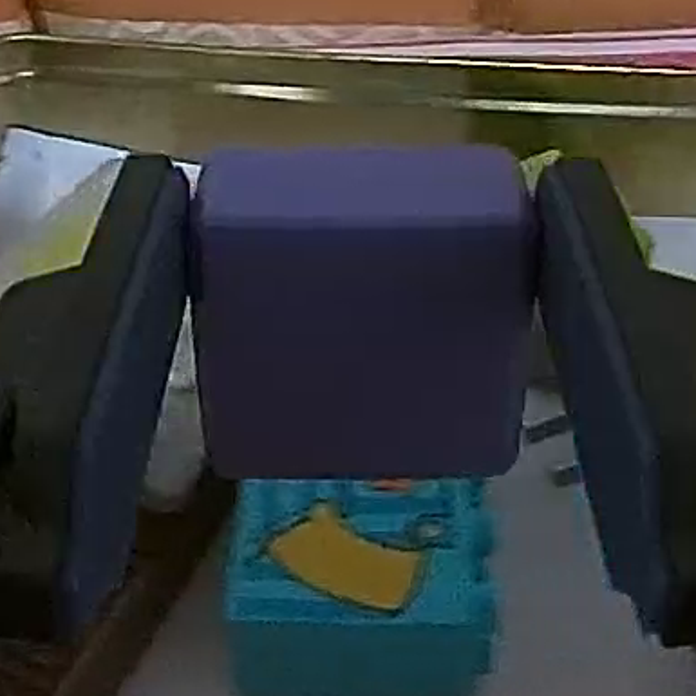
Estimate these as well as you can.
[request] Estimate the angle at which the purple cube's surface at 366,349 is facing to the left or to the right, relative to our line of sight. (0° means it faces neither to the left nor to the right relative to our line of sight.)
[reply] 0°
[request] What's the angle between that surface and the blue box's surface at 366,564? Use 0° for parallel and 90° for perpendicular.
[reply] 81°
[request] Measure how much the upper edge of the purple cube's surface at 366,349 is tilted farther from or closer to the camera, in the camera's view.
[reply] closer by 38°
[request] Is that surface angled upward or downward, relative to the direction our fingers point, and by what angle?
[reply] 0°
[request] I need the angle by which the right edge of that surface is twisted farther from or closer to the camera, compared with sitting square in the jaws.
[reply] 0°
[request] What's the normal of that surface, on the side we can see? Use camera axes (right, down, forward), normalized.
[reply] [-0.01, 0.62, -0.79]
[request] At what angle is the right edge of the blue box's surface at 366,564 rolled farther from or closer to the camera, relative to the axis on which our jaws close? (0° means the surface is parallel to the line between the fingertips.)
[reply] closer by 2°
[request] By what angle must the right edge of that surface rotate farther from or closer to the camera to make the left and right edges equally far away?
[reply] turn it farther from the camera by 1°
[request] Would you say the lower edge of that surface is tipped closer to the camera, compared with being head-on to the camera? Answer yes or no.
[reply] yes
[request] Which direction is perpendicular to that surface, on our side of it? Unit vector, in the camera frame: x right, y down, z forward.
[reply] [-0.03, -0.68, -0.74]
